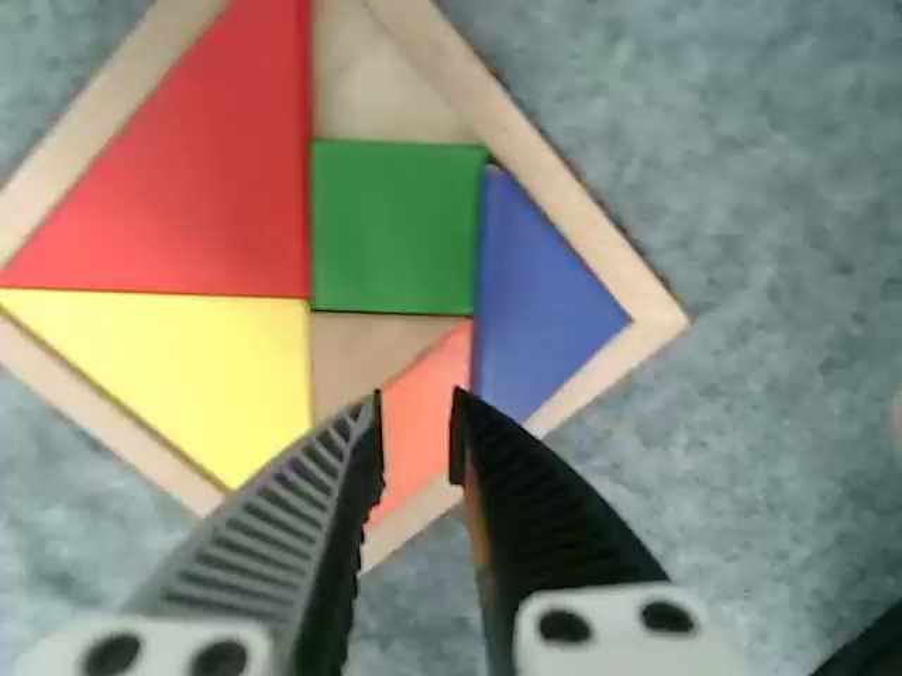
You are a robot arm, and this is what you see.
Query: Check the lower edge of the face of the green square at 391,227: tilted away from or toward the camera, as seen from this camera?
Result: away
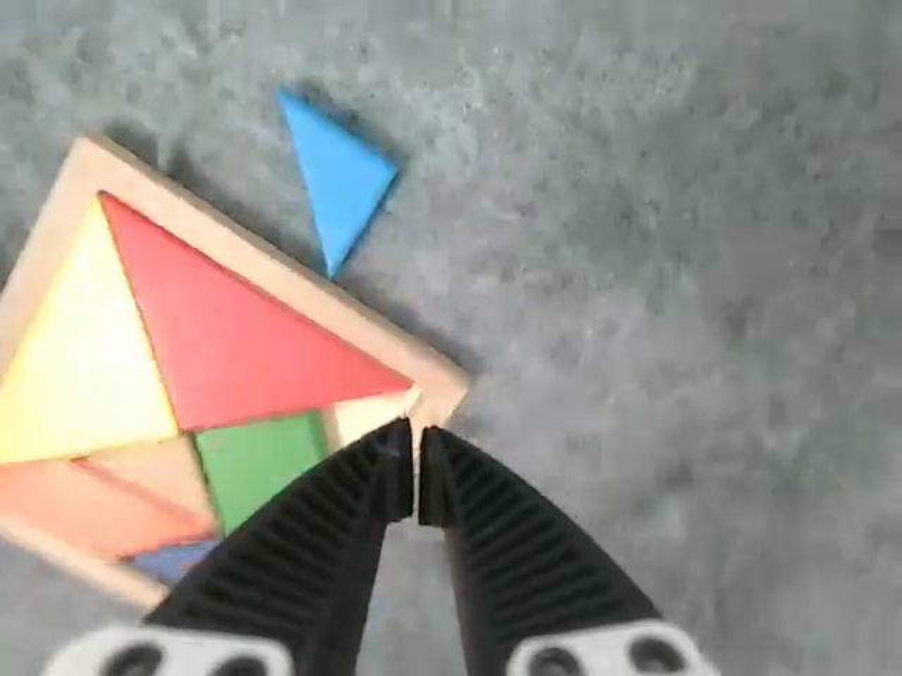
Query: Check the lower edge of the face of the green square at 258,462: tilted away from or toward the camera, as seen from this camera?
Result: away
